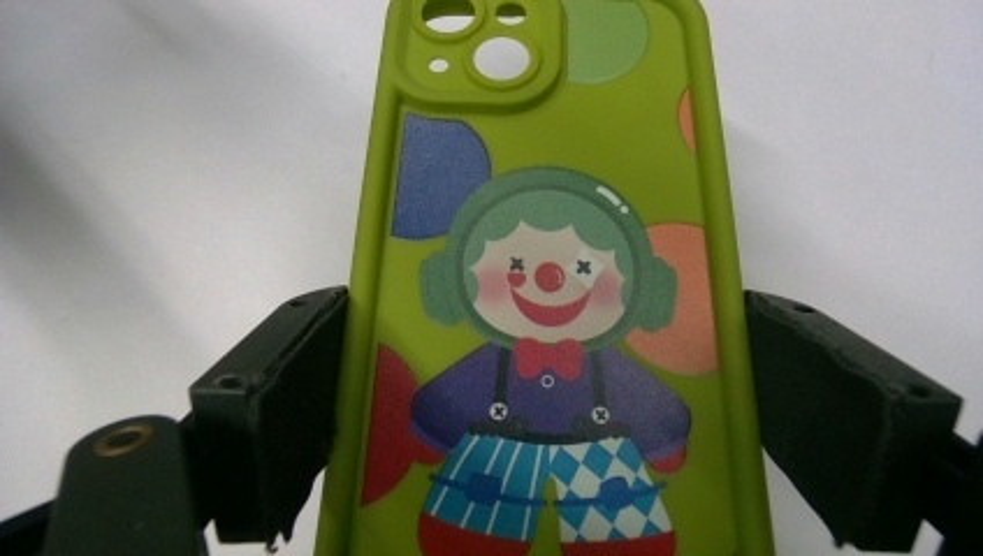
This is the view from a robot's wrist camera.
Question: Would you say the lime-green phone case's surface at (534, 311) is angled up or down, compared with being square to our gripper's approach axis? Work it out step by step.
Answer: Normal (right, down, forward): [0.00, -0.31, -0.95]
Fingers: [0.00, -0.31, 0.95]
Result: up

